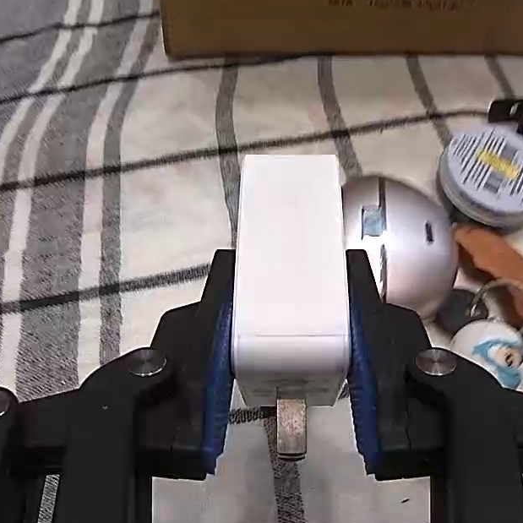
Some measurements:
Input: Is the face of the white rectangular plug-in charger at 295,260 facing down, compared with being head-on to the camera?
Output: No
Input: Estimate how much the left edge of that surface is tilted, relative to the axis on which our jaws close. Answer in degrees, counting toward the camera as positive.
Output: 1
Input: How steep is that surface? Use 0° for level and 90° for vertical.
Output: 3 degrees
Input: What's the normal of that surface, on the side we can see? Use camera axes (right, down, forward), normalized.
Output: x=-0.02, y=-0.49, z=-0.87
